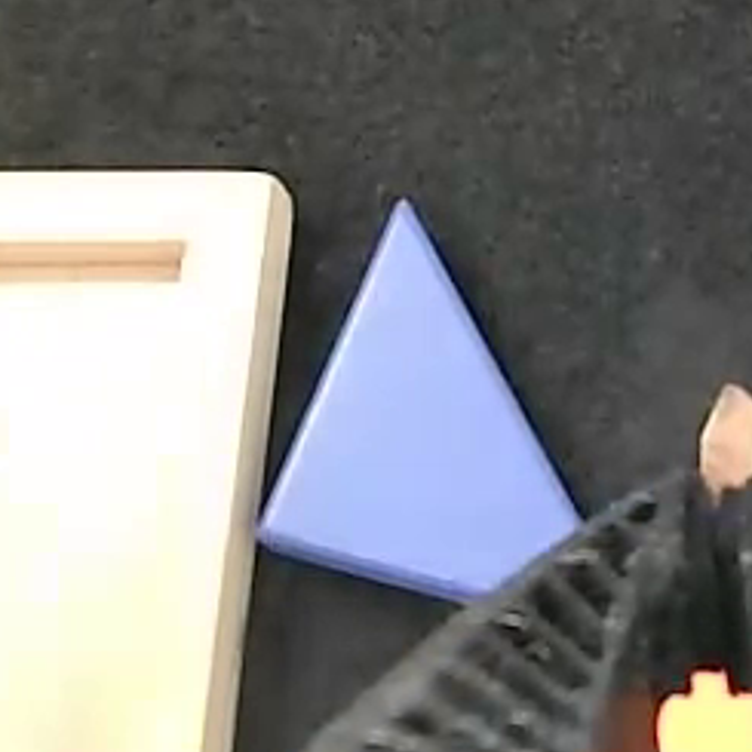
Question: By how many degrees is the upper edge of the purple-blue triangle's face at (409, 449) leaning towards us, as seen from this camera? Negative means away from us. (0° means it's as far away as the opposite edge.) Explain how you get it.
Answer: Normal (right, down, forward): x=-0.26, y=-0.34, z=-0.90
Result: -18

